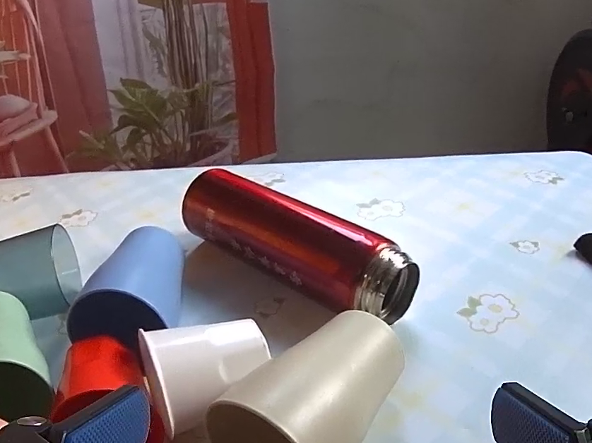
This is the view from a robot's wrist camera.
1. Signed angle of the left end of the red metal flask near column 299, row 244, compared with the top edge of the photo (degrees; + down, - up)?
-26
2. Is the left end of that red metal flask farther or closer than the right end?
Farther.
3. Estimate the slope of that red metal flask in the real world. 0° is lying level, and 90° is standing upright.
0°.
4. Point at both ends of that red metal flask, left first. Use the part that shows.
column 187, row 188 and column 411, row 299
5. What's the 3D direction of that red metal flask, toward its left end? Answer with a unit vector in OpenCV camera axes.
x=-0.72, y=-0.33, z=0.61
